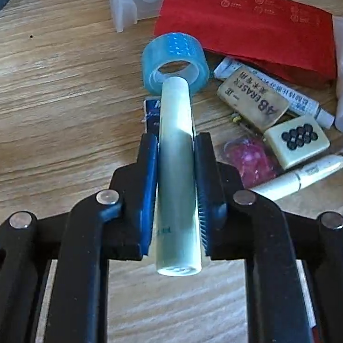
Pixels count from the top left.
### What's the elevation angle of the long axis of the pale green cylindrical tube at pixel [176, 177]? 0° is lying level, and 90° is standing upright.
12 deg

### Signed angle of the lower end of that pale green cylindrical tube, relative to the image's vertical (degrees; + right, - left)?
1

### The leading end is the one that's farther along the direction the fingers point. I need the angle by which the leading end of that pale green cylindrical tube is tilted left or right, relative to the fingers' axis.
1 deg left

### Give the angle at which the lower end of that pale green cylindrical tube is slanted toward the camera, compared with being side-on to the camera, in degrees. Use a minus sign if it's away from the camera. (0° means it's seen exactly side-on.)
38

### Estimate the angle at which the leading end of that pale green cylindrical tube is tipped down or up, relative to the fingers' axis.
20 deg up

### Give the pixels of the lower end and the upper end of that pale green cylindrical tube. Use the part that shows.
[178, 276] and [174, 76]

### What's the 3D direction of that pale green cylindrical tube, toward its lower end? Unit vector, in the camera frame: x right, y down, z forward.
(0.00, 0.83, -0.56)

